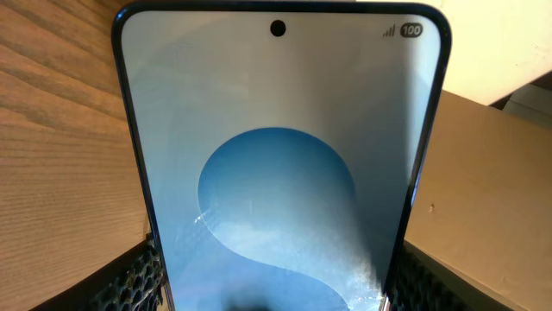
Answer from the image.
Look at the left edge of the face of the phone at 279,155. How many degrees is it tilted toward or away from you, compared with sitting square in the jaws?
Away by 3°.

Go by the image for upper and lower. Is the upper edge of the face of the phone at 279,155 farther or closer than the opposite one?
Closer.

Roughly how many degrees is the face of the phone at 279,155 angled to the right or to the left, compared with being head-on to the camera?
Left by 3°.

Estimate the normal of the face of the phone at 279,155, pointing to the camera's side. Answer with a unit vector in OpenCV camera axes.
x=-0.06, y=0.38, z=-0.92

